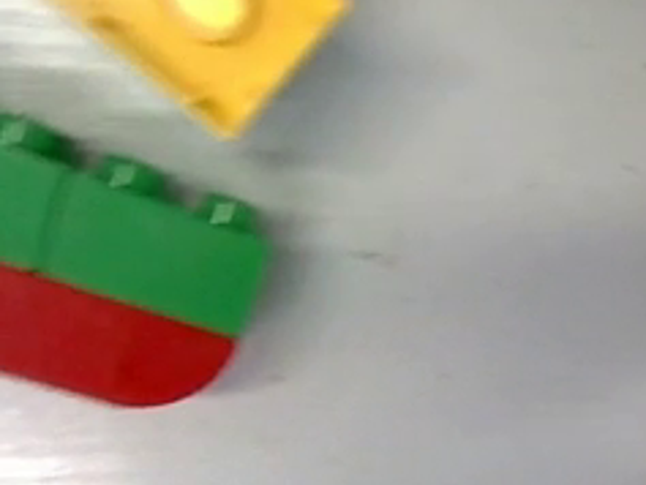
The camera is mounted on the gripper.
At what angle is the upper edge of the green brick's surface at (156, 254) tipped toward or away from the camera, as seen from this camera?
2° toward
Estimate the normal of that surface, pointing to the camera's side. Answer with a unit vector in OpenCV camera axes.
x=0.09, y=0.02, z=-1.00
